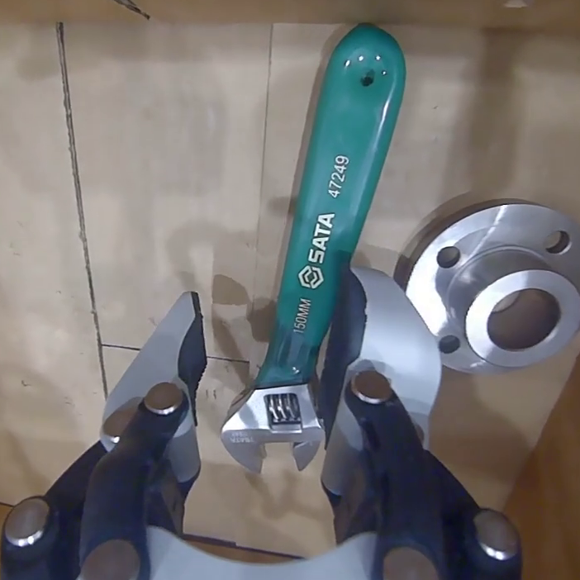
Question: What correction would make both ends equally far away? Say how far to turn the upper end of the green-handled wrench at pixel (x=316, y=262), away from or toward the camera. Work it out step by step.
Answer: Ends: upper (x=380, y=27); lower (x=257, y=472)
Axis, lower to upper (right, down, forward): [0.23, -0.90, -0.36]
Result: turn it 22 degrees away from the camera

